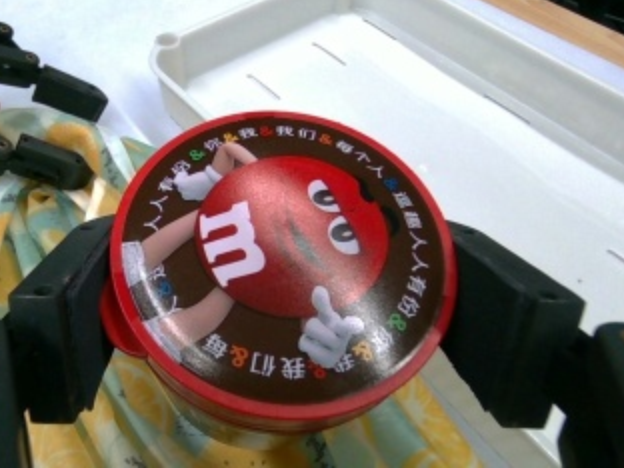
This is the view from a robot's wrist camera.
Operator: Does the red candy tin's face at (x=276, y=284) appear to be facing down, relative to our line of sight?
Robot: no
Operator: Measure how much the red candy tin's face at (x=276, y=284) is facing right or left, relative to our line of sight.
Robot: right by 7 deg
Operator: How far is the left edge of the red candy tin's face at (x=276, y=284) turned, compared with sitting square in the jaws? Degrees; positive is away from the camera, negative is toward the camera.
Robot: -1
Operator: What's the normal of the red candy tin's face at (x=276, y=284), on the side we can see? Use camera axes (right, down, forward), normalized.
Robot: [0.18, -0.47, -0.86]
